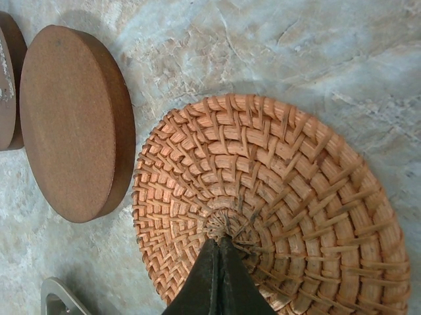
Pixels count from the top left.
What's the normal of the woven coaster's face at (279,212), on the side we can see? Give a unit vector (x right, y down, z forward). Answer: [-0.59, 0.11, -0.80]
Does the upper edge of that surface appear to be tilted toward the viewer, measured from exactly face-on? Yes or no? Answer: Yes.
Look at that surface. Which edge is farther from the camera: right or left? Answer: Left.
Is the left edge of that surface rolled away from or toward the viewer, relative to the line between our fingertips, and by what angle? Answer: Away by 35°.
